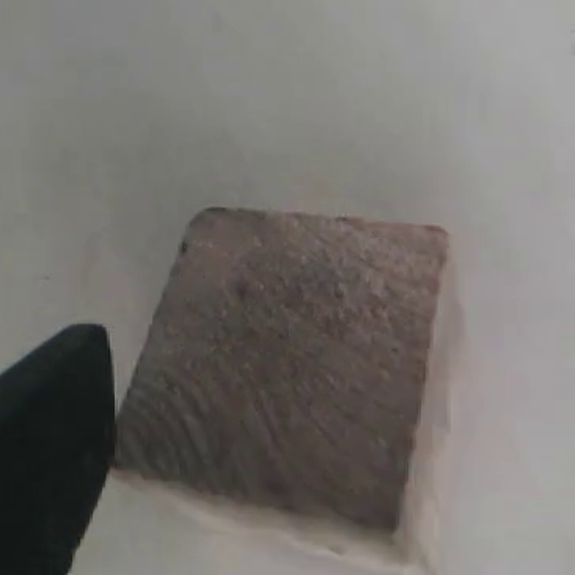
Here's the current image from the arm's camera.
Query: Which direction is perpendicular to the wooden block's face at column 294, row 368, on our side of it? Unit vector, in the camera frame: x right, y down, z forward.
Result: (-0.12, -0.46, -0.88)
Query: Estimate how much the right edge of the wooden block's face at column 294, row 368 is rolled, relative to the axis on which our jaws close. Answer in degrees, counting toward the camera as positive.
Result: 5
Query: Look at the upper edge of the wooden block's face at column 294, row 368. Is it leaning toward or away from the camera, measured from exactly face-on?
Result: away
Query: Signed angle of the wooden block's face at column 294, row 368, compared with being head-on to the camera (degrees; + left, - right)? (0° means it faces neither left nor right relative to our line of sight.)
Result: 7
